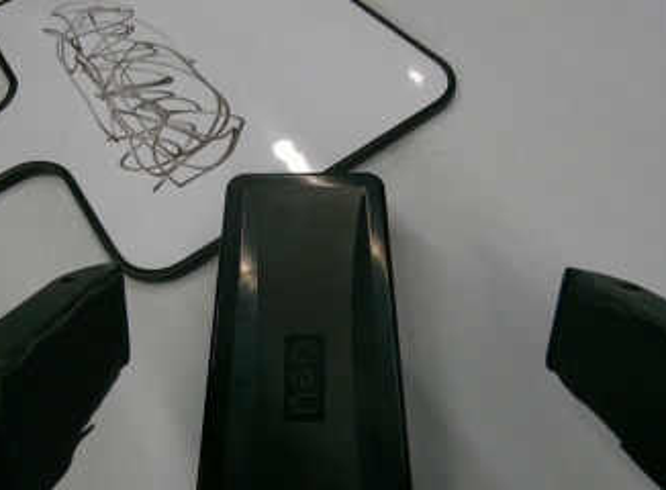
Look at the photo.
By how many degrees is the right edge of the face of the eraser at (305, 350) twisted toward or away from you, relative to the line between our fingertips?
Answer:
3° toward
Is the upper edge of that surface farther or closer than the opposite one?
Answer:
farther
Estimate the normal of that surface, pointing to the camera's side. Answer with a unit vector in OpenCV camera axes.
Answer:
x=0.04, y=-0.46, z=-0.89
